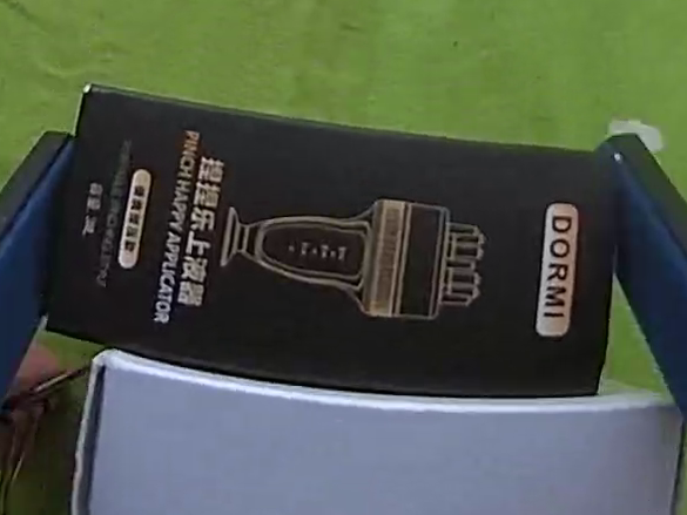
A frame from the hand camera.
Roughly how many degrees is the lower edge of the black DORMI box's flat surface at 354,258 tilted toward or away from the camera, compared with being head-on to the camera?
6° toward the camera
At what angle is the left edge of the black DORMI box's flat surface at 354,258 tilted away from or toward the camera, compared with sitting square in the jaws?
0°
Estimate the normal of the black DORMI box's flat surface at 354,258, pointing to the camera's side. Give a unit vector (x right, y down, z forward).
(0.01, -0.10, -1.00)
